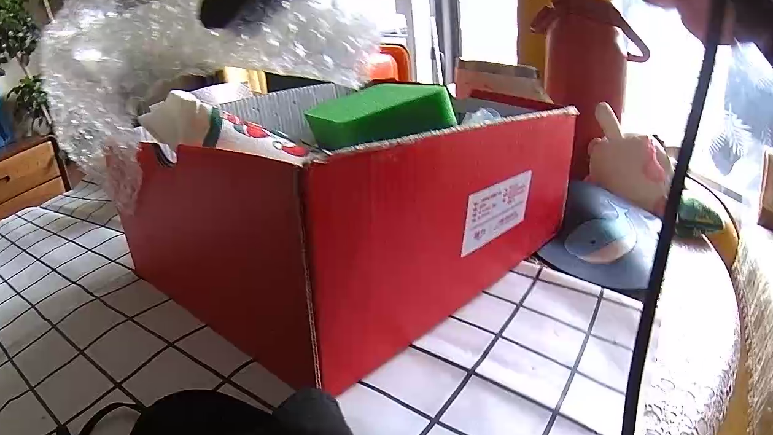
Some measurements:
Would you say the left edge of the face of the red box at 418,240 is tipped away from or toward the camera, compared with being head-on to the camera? Toward.
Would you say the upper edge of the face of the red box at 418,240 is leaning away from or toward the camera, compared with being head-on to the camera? Toward.
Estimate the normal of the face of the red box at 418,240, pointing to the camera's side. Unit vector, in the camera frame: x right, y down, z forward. (0.75, 0.31, -0.59)
